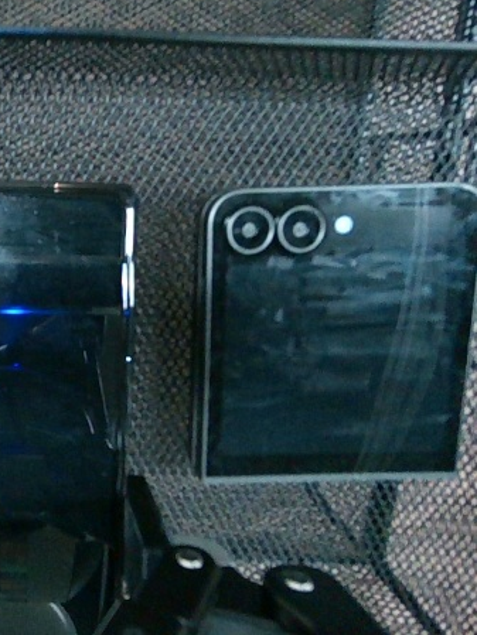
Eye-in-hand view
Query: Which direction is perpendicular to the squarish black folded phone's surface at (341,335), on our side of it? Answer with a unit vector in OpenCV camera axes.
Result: (0.33, 0.20, -0.92)
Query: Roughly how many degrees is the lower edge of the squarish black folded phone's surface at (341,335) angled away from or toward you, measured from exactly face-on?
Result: 15° away from me
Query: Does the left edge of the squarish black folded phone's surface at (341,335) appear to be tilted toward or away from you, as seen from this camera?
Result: Toward me
